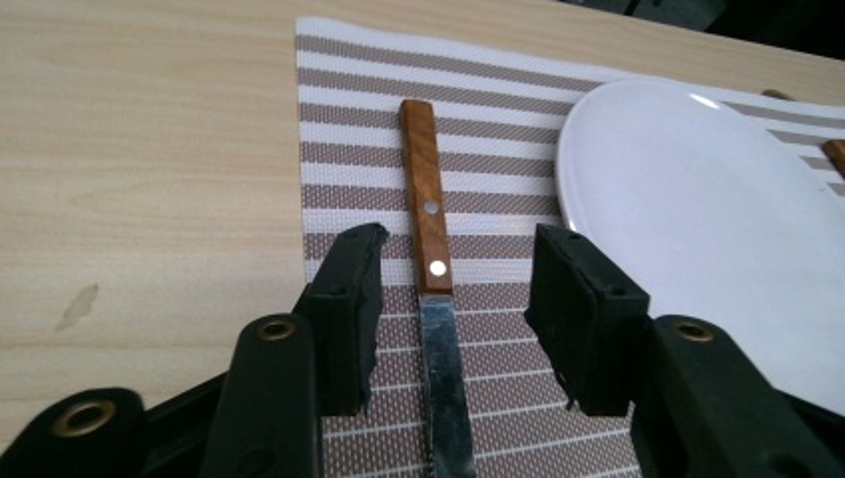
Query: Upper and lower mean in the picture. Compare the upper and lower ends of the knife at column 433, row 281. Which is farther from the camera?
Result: upper
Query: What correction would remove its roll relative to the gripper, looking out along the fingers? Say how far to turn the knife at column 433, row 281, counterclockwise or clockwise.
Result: turn it CW by 7°
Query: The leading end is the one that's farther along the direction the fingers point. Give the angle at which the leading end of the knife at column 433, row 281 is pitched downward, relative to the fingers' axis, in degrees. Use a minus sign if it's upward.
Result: -47
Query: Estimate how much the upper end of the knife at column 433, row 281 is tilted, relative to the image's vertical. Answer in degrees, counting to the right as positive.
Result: -6
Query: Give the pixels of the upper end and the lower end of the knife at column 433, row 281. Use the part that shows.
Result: column 413, row 99 and column 454, row 477
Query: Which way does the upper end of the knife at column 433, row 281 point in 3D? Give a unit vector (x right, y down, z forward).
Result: [-0.09, -0.90, 0.43]
